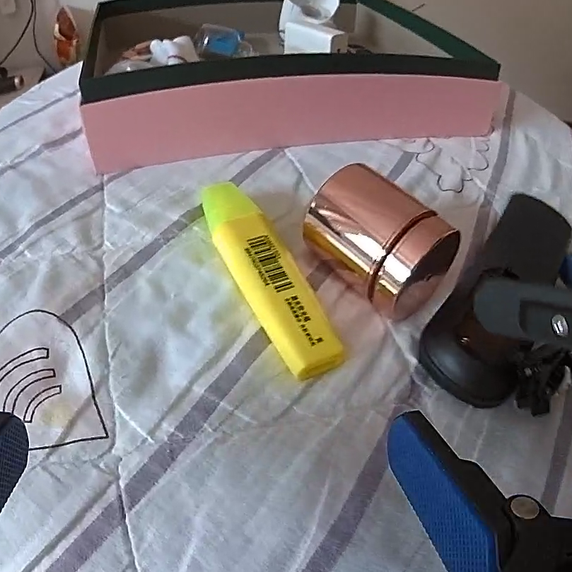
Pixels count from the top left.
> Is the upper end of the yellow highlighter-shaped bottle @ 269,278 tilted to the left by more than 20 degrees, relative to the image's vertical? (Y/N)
Y
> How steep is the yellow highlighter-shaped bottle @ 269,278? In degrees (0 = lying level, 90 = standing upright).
5 degrees
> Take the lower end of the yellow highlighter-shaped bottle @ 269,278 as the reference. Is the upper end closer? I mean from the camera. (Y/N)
N
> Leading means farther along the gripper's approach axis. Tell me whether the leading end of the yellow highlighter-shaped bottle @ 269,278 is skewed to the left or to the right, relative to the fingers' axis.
Left
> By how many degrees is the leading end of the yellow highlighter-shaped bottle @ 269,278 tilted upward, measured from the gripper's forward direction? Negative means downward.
37
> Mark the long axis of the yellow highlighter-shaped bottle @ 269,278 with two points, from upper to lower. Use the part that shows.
215,182 and 320,375
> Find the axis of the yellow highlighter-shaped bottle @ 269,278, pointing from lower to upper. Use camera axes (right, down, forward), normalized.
(-0.43, -0.75, 0.51)
